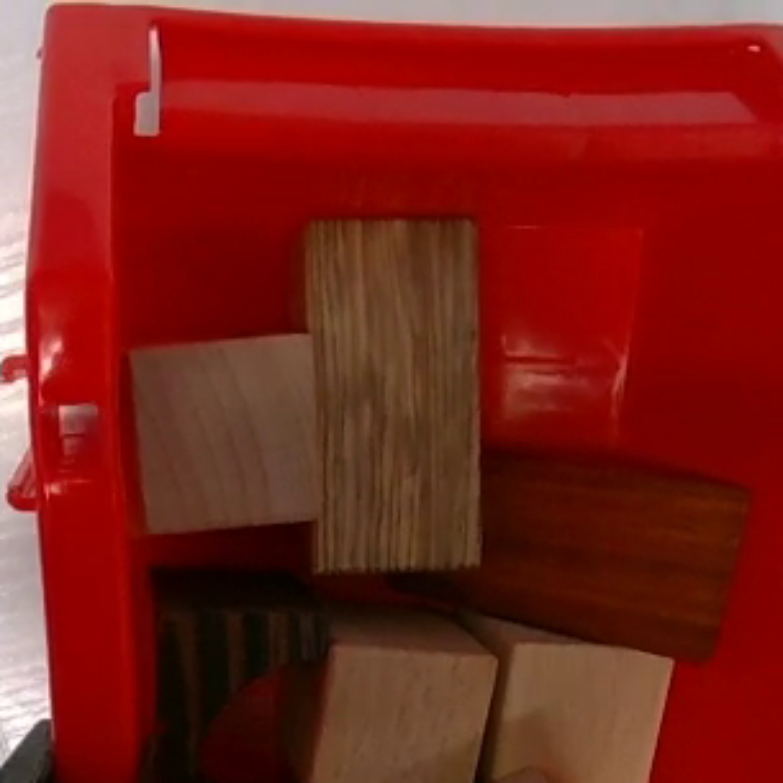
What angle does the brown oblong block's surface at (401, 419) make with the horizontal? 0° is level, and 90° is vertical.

9 deg

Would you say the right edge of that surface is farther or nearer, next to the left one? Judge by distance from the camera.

farther

